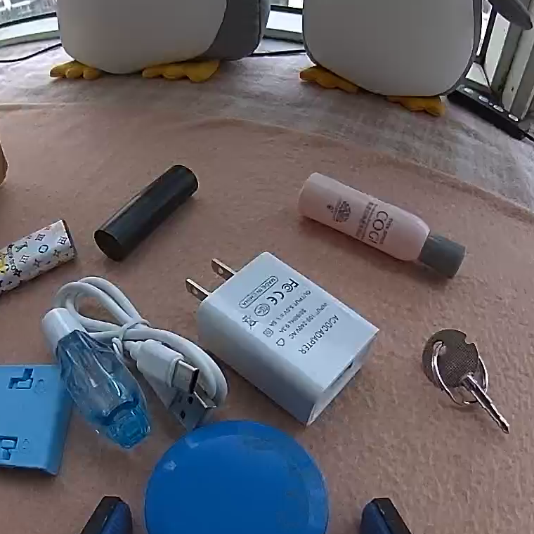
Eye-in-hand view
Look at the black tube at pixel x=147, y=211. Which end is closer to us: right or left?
Left.
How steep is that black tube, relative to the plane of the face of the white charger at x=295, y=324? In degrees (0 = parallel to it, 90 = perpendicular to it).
0 degrees.
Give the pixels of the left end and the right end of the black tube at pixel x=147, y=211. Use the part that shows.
x=102, y=252 and x=193, y=172
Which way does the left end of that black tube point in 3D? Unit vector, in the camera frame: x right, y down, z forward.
[-0.50, 0.62, -0.60]
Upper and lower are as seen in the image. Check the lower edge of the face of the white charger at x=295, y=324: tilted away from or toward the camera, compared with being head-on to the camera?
Toward.
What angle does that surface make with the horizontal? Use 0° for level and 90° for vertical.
1 degree.
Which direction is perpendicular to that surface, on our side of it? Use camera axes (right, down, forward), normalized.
[0.06, -0.67, -0.74]
